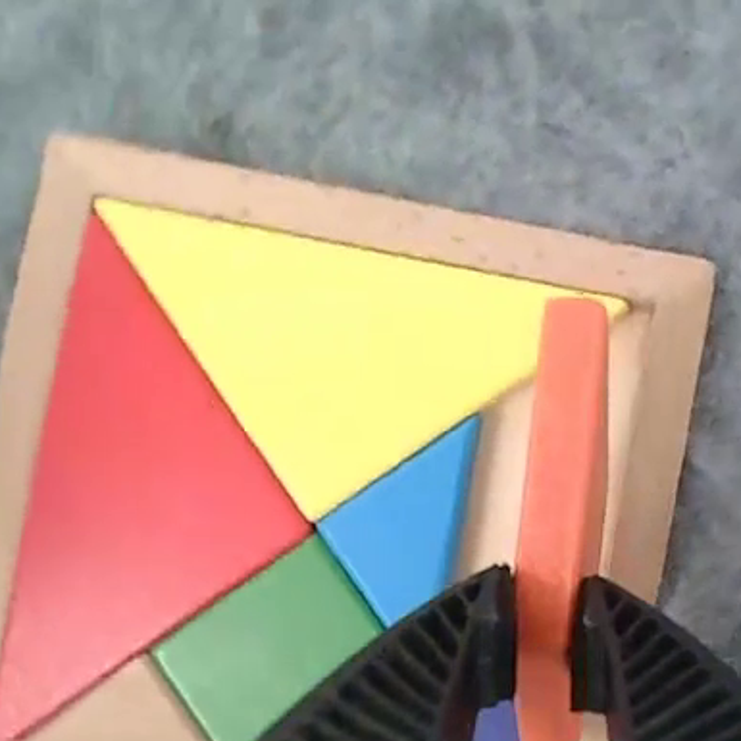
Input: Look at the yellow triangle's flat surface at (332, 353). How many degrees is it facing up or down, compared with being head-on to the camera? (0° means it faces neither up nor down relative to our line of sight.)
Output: 10 degrees up.
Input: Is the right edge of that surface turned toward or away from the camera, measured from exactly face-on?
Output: Toward.
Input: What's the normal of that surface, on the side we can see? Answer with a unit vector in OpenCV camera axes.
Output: (-0.21, -0.15, -0.97)
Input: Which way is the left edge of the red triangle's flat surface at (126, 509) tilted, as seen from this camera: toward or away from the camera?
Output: Away.
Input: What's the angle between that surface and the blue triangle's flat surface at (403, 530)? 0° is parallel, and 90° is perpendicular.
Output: 2 degrees.
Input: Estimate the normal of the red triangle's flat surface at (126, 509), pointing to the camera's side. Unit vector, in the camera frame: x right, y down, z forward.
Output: (-0.23, -0.15, -0.96)
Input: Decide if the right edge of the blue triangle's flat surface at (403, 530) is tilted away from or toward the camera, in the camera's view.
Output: Toward.
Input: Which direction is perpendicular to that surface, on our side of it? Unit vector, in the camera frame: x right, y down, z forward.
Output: (-0.19, -0.15, -0.97)
